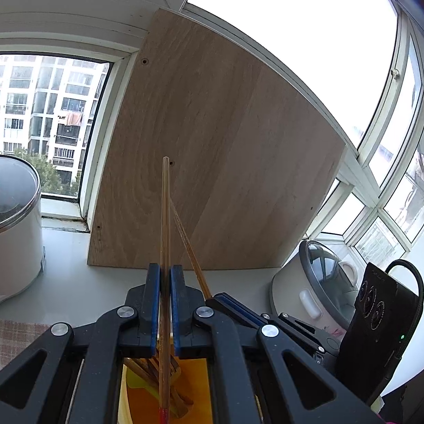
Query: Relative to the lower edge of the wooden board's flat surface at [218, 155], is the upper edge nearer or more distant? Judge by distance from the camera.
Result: Nearer
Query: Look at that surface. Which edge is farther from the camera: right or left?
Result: The right edge
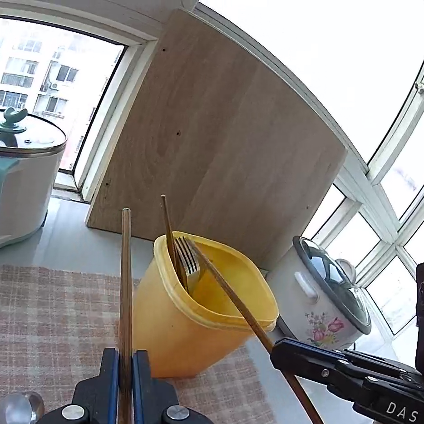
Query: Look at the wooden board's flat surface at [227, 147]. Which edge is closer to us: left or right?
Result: The left edge
